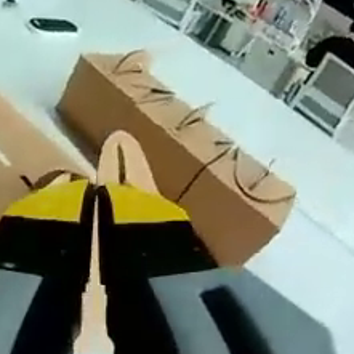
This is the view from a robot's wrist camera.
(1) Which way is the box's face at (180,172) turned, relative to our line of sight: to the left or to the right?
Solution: left
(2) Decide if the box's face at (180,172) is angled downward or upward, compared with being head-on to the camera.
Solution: down
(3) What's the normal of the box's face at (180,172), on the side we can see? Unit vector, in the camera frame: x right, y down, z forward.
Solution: (-0.48, 0.25, -0.84)
